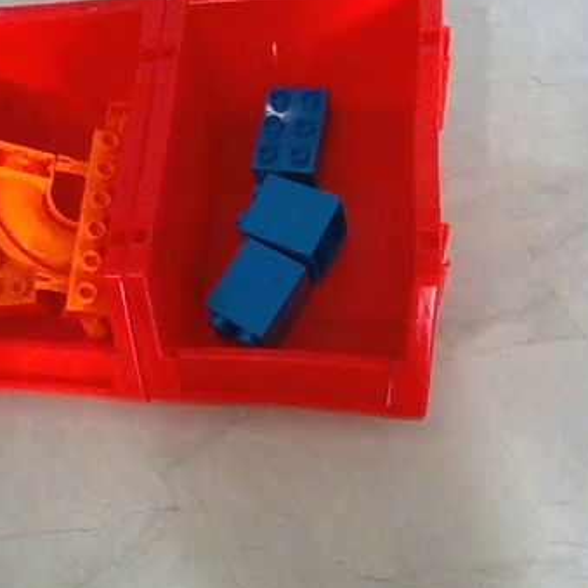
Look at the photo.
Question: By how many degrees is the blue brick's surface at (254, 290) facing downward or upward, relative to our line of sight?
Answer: Up by 22 degrees

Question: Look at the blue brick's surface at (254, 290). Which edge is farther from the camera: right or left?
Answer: Left

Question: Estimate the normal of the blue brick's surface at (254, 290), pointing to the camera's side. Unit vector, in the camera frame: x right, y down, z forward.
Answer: x=-0.11, y=-0.36, z=-0.93

